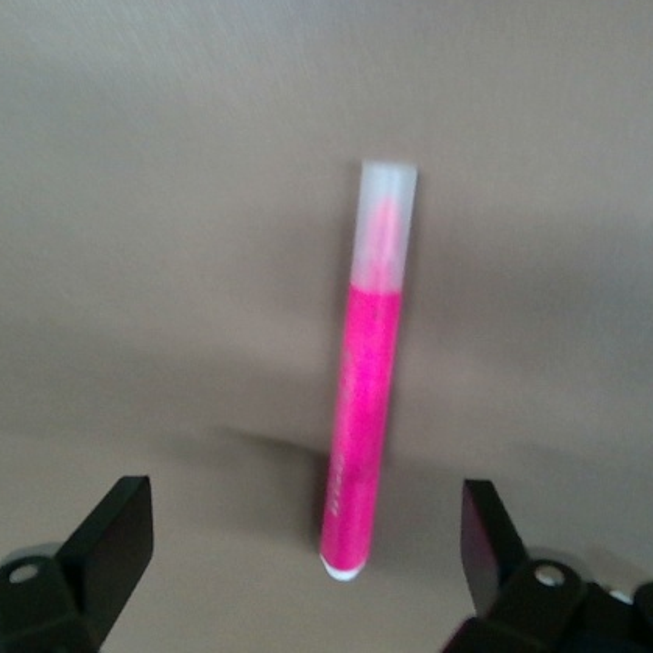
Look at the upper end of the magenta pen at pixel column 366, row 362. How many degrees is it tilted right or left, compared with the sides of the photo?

right by 7°

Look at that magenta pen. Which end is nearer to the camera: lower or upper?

upper

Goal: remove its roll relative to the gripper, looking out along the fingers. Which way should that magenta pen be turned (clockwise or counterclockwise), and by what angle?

turn it counterclockwise by 7°

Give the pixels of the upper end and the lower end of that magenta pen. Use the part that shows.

column 390, row 162 and column 340, row 580

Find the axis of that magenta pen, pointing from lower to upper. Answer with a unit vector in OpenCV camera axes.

(0.10, -0.96, -0.27)

